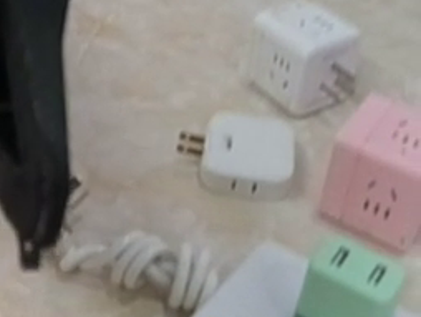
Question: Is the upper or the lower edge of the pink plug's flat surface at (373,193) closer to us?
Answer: upper

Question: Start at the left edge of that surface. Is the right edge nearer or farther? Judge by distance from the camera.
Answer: nearer

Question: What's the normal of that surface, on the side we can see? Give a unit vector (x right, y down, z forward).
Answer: (-0.53, 0.47, -0.71)

